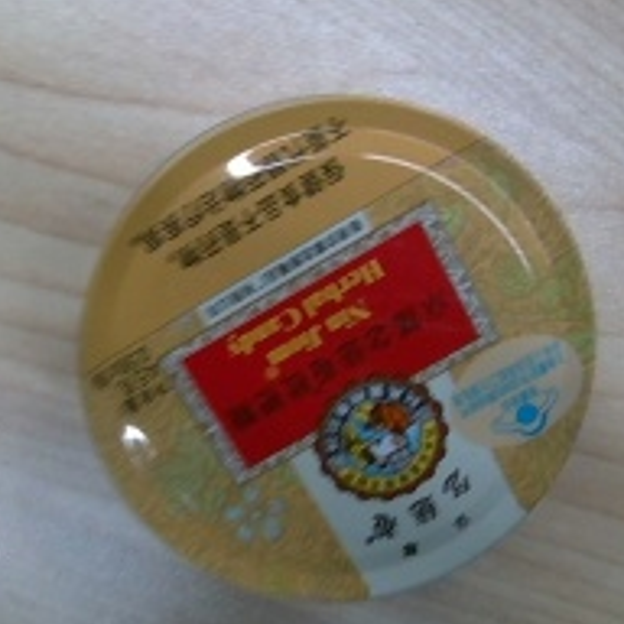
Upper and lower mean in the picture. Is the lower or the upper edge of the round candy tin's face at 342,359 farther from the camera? The lower edge
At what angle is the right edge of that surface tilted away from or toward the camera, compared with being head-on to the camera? Away from the camera by 9°
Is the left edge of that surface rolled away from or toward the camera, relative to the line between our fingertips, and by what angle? Toward the camera by 2°
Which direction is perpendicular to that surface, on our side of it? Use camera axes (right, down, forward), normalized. [0.11, 0.15, -0.98]
